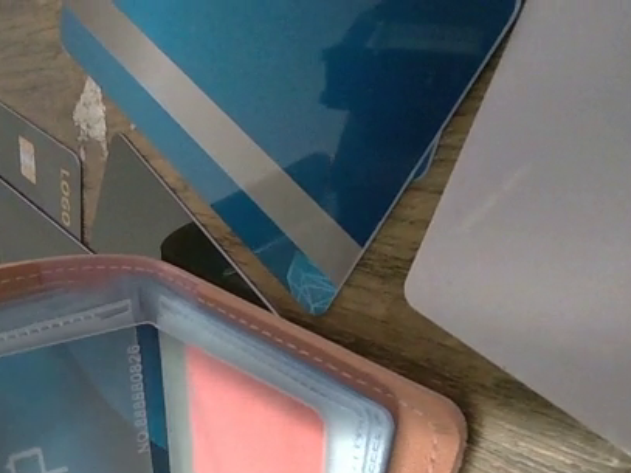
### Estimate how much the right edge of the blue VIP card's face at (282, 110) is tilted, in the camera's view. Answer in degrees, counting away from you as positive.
-43

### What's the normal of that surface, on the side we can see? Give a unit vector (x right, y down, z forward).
x=-0.65, y=0.21, z=-0.73

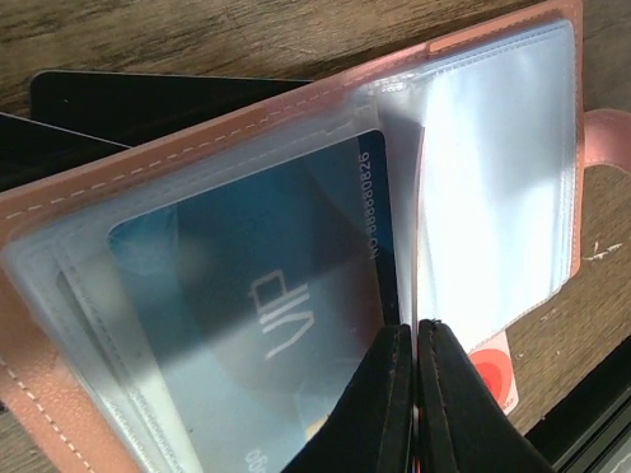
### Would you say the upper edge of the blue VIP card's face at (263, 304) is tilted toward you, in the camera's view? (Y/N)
Y

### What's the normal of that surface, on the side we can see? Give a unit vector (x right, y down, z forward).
x=0.46, y=0.43, z=-0.78

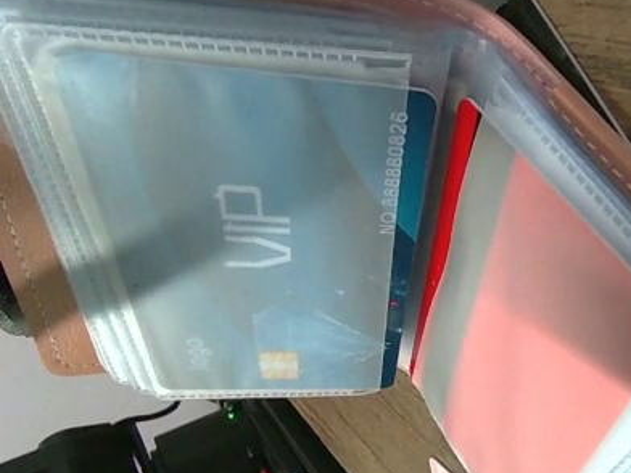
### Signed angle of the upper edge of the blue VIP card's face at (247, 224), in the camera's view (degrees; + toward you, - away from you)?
38

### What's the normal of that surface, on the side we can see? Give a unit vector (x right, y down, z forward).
x=-0.06, y=0.63, z=-0.78

